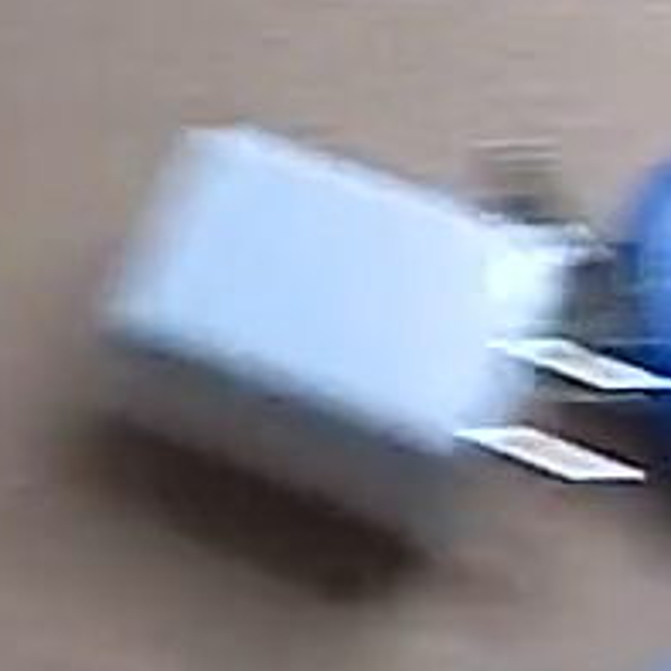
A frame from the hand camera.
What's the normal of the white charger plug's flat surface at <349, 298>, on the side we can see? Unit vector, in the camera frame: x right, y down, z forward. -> [0.08, -0.51, -0.86]
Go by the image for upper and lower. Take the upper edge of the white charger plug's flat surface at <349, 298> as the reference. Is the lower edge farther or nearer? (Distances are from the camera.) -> Nearer.
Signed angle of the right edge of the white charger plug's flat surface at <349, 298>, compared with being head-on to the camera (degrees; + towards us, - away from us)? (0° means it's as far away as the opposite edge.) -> -5
